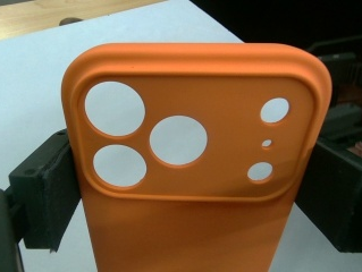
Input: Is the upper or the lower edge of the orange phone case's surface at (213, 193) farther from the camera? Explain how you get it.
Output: Normal (right, down, forward): (0.06, 0.44, -0.90)
Result: lower
